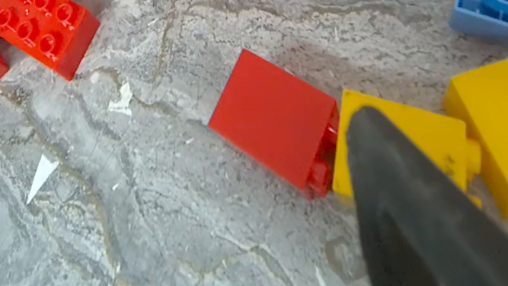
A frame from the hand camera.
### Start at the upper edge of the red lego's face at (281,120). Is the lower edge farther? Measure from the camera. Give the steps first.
Normal (right, down, forward): [-0.16, -0.17, -0.97]
Result: no

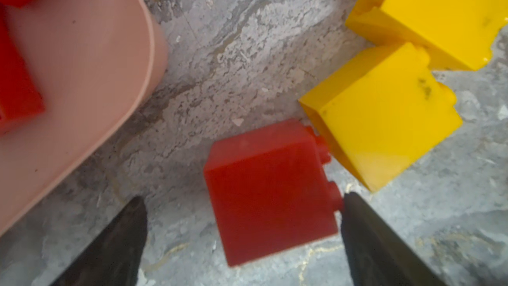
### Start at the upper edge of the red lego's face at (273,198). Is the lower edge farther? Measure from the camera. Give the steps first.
Normal (right, down, forward): [0.04, 0.26, -0.96]
Result: yes

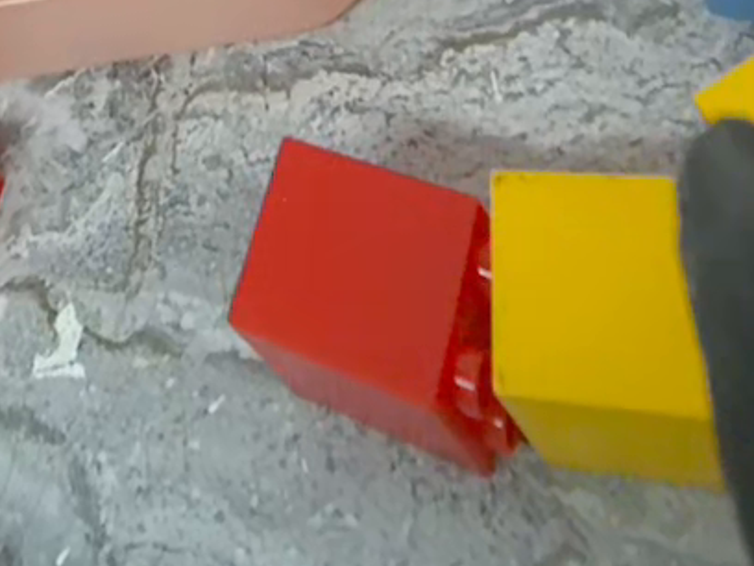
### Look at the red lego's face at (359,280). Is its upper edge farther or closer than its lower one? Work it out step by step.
Normal (right, down, forward): [-0.30, -0.33, -0.90]
Result: farther

